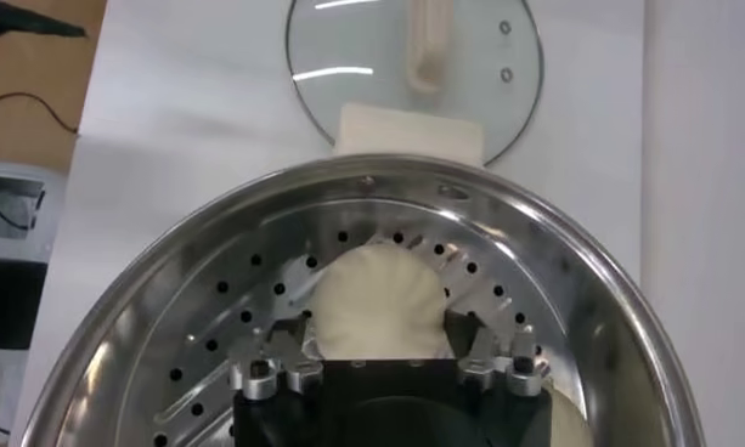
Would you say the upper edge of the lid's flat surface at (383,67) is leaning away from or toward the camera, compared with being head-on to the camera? away
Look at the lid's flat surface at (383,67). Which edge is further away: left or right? right
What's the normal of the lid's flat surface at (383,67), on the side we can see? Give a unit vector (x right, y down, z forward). (0.17, -0.13, -0.98)
